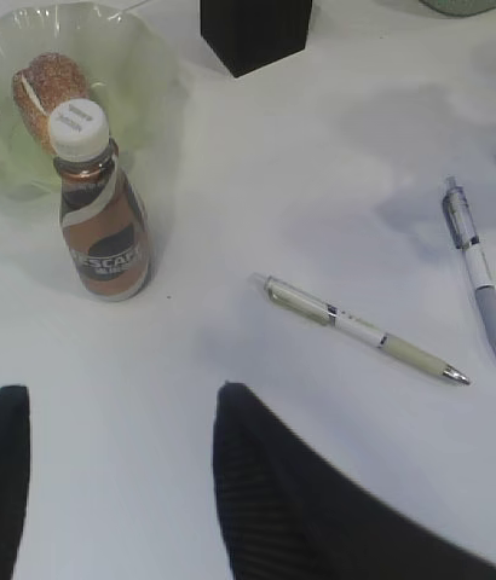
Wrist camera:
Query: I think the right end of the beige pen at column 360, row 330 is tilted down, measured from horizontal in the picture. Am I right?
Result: yes
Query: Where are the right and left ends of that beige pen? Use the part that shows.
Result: column 470, row 382 and column 263, row 284
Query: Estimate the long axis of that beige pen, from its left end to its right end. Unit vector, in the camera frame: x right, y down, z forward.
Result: [0.88, 0.44, -0.19]
